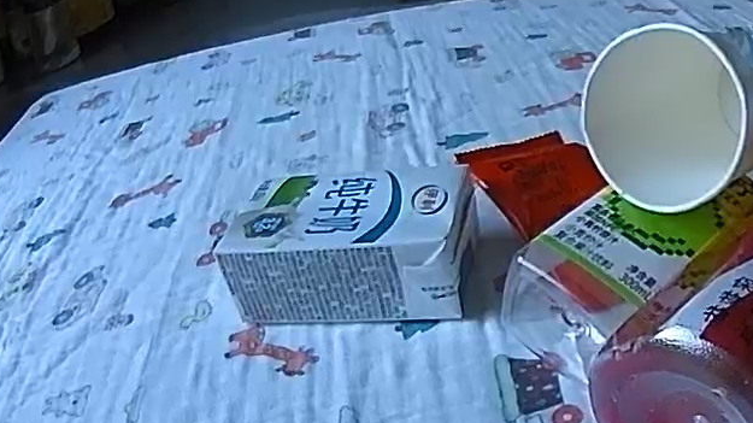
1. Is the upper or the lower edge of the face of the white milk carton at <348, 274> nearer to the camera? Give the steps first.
Normal (right, down, forward): x=-0.23, y=0.53, z=-0.82
Result: Upper.
